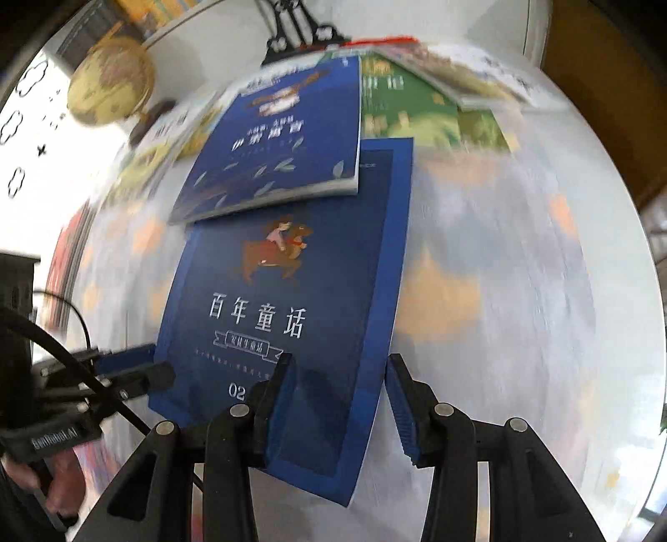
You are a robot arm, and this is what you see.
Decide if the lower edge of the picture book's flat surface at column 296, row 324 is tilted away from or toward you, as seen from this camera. toward
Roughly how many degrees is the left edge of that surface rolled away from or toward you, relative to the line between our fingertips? 16 deg away
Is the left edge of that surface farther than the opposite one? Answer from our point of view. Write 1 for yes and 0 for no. 1
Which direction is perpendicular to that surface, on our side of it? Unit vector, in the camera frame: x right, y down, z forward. (-0.28, -0.36, -0.89)
